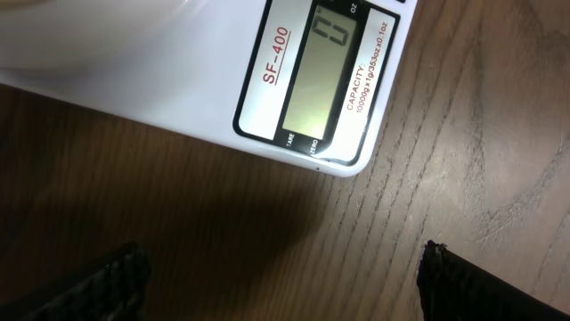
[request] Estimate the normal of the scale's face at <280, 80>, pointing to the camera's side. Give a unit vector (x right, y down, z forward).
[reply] [0.20, 0.11, -0.97]
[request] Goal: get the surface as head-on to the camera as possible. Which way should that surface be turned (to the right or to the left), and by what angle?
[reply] turn it left by 11°
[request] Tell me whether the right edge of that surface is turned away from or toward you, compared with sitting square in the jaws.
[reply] away
